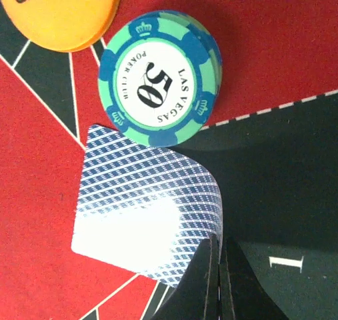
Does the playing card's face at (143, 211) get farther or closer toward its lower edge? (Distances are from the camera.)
farther
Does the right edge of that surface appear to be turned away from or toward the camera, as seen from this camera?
toward
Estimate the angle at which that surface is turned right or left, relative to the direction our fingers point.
12 degrees left
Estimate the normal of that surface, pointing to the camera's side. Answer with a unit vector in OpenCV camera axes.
x=-0.37, y=0.24, z=-0.90
